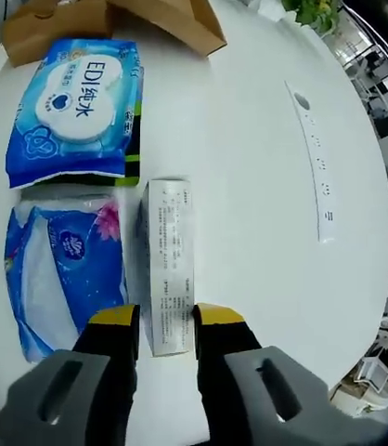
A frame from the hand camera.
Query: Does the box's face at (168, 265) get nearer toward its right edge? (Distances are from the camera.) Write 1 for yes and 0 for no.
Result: 0
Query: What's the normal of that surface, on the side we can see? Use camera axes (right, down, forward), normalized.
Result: (0.32, -0.06, -0.95)
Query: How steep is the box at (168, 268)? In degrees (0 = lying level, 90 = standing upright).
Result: 0°.
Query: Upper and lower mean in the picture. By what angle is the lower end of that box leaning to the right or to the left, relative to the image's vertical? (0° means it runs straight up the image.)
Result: Right by 1°.
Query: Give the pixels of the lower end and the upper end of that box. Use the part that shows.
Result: (169, 355) and (166, 179)
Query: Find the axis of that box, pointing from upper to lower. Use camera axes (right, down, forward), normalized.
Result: (0.03, 1.00, -0.06)
